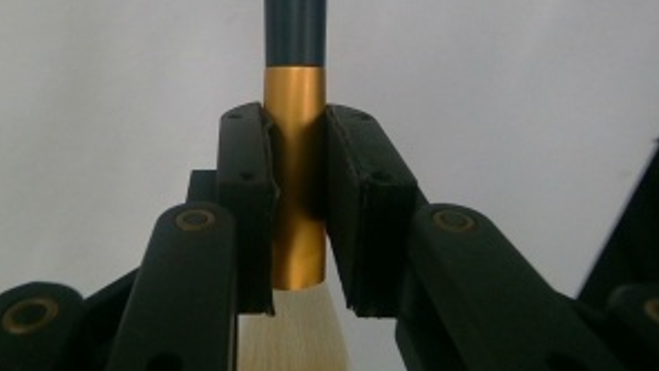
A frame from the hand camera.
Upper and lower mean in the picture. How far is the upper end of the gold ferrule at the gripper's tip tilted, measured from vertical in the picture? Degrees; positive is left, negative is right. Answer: 2
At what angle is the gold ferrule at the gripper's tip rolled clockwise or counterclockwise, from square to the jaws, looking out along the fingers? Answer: 3° counterclockwise.
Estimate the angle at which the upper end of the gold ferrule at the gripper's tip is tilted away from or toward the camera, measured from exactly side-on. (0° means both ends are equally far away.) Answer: 16° toward the camera.
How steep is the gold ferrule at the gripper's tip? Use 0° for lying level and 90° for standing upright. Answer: 6°.
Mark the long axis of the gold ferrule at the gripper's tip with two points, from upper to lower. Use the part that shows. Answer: column 296, row 66 and column 304, row 289
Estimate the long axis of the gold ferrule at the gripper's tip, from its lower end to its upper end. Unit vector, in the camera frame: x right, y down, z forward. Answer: x=-0.02, y=-0.96, z=-0.28
